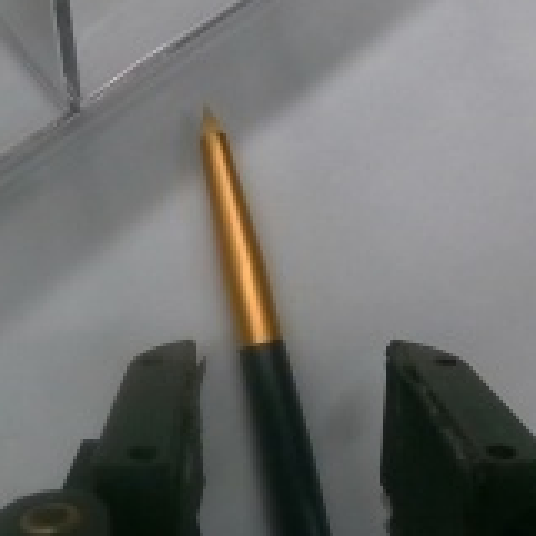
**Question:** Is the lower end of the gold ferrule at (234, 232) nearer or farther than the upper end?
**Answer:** Nearer

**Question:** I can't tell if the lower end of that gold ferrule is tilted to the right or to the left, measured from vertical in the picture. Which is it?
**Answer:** To the right

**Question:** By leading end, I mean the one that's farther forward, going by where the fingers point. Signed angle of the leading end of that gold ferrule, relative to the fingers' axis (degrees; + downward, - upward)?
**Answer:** -65

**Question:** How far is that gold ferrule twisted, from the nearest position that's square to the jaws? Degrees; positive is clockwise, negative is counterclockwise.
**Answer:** -15

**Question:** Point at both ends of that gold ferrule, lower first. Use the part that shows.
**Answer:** (262, 343) and (205, 115)

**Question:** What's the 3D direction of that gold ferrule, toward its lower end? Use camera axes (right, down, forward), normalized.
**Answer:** (0.24, 0.94, -0.22)

